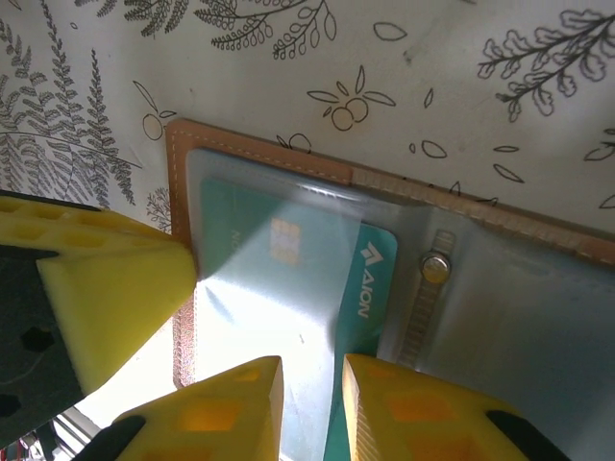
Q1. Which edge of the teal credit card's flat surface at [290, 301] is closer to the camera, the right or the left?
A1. Right

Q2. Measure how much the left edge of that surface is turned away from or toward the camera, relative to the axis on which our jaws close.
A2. 30 degrees away

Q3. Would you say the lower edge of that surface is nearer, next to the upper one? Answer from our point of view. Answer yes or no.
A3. No

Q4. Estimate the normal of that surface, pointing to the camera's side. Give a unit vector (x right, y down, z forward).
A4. [-0.50, 0.36, -0.79]

